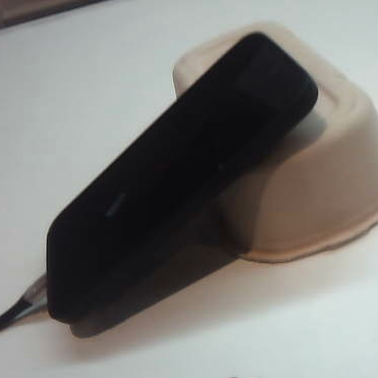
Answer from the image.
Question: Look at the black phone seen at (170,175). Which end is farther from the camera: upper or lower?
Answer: lower

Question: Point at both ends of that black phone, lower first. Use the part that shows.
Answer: (39,306) and (289,53)

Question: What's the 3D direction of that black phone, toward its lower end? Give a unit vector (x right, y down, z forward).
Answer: x=-0.68, y=0.69, z=0.25

